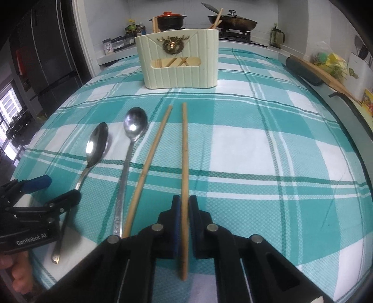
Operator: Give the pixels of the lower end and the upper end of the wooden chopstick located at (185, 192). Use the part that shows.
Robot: (184, 280) and (184, 102)
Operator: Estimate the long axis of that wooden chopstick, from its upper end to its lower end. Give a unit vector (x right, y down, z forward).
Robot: x=0.01, y=0.76, z=-0.65
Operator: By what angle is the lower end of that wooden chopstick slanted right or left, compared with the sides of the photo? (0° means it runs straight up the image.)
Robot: 0°
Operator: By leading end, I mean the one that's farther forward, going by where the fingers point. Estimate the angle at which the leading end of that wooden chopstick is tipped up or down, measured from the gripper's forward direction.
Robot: up by 39°
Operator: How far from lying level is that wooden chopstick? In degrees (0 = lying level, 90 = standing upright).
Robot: 0°
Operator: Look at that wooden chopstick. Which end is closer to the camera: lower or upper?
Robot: the lower end
